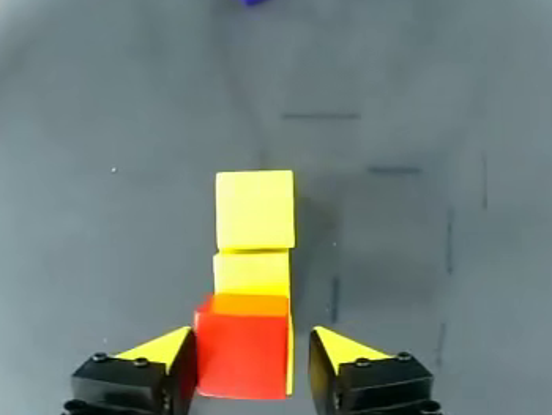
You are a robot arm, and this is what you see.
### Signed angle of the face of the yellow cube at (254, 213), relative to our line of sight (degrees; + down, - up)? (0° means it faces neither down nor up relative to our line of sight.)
2

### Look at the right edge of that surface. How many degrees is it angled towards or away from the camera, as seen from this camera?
Towards by 4°

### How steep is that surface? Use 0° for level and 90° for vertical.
3°

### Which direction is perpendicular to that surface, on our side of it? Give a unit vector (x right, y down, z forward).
x=-0.01, y=0.02, z=-1.00

